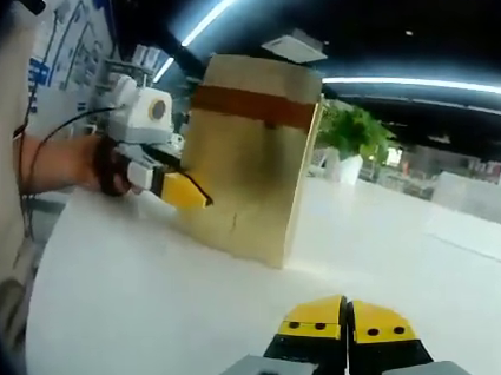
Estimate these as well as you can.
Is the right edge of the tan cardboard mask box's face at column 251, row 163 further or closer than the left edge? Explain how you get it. Normal (right, down, forward): [-0.36, 0.15, -0.92]
Result: closer
